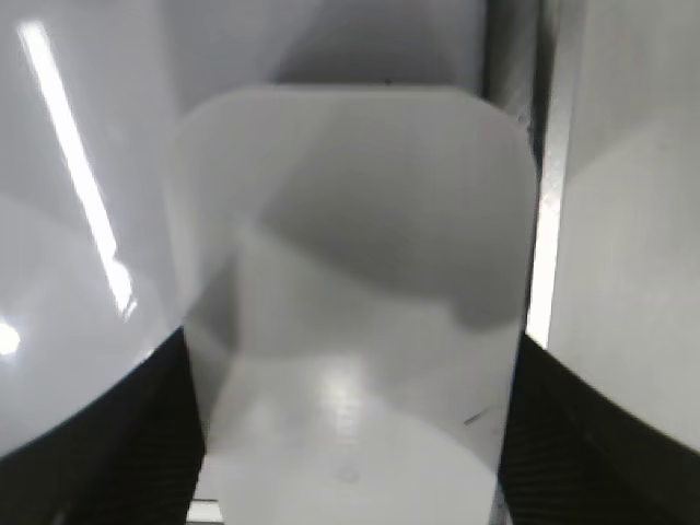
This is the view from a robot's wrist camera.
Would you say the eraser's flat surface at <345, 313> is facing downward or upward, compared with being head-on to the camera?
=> Down.
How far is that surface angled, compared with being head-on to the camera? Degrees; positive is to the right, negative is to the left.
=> -4
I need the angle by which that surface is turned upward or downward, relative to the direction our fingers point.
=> Up by 4 degrees.
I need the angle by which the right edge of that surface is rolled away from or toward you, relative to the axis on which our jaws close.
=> Toward by 4 degrees.
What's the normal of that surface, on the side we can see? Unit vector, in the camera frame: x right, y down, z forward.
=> [-0.05, 0.39, -0.92]
